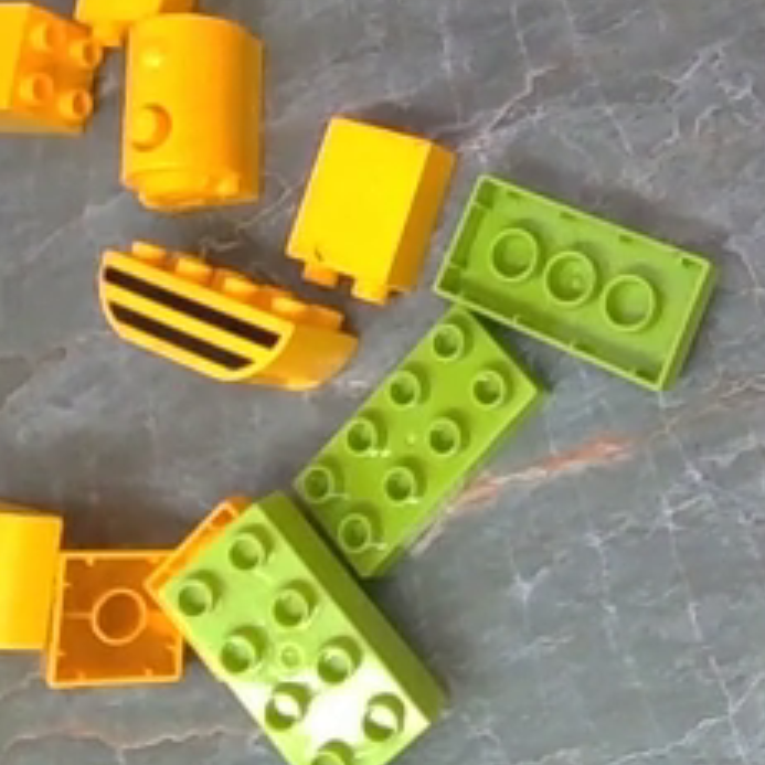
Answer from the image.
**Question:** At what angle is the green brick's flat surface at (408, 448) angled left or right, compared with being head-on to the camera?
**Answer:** 28° left

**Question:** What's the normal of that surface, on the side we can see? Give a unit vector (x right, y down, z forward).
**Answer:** (-0.49, -0.09, -0.87)

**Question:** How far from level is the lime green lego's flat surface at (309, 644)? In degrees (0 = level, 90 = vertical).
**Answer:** 15°

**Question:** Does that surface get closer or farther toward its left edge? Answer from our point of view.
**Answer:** Farther

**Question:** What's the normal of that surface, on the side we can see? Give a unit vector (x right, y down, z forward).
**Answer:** (-0.29, 0.06, -0.96)

